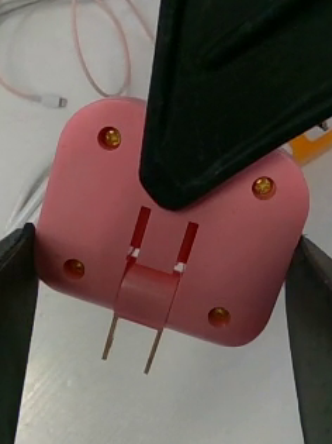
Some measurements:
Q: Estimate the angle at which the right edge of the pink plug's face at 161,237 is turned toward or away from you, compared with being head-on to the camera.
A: toward by 8°
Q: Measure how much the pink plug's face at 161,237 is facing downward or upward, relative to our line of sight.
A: down by 16°
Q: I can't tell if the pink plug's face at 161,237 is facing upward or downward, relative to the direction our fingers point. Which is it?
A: up
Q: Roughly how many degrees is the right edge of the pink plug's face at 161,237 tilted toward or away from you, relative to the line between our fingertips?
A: toward by 4°
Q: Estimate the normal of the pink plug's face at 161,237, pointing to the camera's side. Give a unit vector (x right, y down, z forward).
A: (-0.12, 0.25, -0.96)
